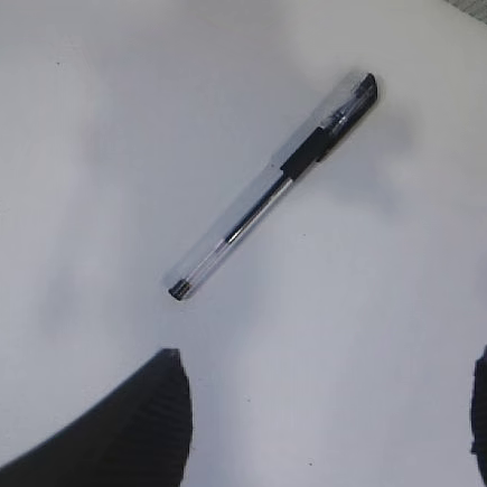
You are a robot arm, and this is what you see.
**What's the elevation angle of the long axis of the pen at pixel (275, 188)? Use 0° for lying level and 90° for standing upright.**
3°.

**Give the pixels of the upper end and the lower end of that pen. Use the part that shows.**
(376, 79) and (173, 297)

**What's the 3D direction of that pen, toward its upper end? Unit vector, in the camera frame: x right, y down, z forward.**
x=0.67, y=-0.74, z=-0.08

